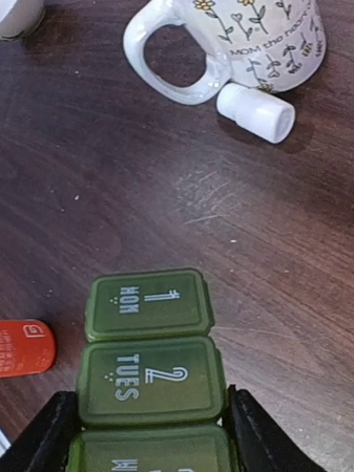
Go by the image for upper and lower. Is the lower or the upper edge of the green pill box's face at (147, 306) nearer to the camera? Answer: the lower edge
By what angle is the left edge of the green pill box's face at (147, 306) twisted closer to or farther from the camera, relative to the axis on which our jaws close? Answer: farther from the camera by 5 degrees
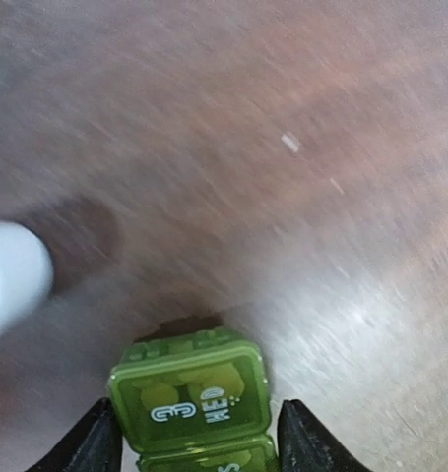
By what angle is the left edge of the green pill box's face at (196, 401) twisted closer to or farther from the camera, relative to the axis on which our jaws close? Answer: closer to the camera by 3 degrees
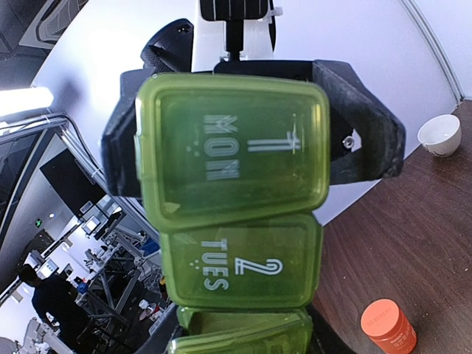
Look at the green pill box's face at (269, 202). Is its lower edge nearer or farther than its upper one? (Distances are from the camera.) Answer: farther
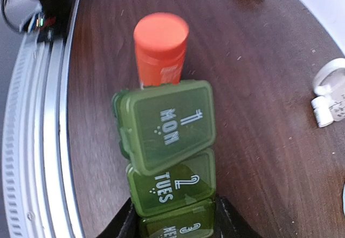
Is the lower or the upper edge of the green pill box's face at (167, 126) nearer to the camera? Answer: the upper edge
